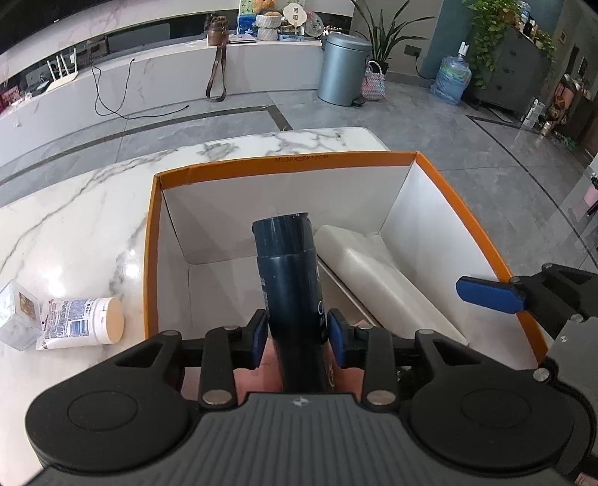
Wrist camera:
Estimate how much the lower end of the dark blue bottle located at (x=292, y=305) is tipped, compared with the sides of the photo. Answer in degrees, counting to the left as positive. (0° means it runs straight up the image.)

-8

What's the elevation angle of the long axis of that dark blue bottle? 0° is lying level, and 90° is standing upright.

38°

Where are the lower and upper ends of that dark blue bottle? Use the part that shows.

(x=305, y=395) and (x=281, y=215)

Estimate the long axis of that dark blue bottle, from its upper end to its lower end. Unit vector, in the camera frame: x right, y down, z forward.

[0.12, 0.99, 0.05]

